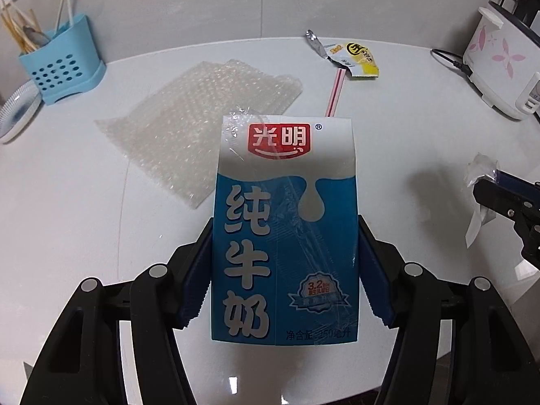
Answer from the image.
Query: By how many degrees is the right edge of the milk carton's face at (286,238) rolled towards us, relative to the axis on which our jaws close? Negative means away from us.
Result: -1
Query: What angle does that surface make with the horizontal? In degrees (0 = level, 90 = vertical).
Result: 14 degrees
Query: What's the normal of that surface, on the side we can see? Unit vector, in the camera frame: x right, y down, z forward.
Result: (-0.02, -0.18, -0.98)
